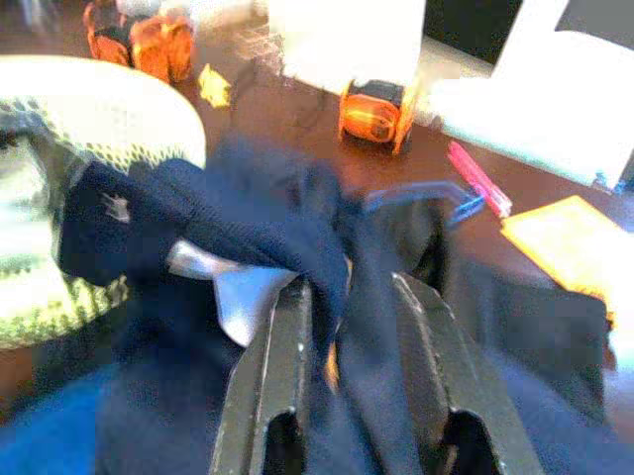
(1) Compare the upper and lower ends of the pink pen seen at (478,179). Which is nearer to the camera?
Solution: Lower.
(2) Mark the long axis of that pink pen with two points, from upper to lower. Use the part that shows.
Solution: (447,144) and (509,215)
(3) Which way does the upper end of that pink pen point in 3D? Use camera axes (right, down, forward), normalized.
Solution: (-0.26, -0.70, 0.67)
